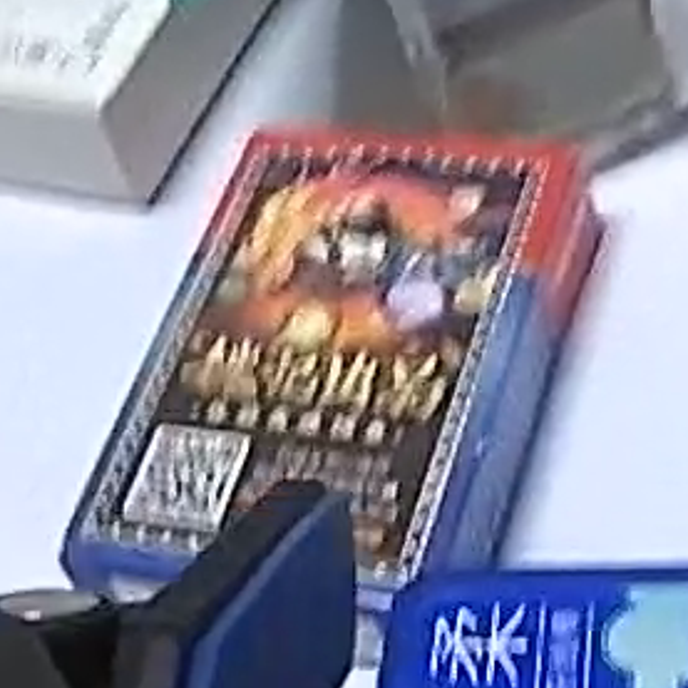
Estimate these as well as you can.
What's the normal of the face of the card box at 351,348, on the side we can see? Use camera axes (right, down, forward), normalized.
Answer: [-0.24, -0.64, -0.73]
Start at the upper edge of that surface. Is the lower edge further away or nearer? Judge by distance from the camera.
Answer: nearer
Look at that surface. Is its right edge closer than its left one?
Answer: yes
